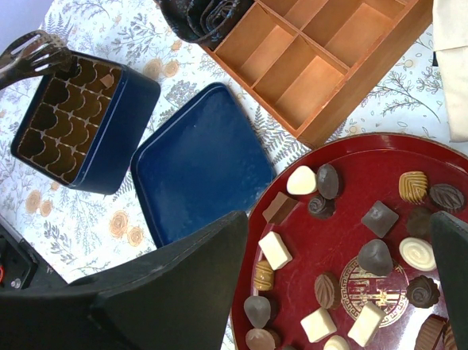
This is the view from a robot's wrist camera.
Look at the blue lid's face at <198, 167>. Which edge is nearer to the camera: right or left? The right edge.
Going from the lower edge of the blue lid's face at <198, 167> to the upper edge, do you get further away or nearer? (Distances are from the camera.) Further away.
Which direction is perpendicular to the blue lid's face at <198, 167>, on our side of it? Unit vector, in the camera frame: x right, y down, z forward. x=-0.62, y=-0.22, z=-0.76
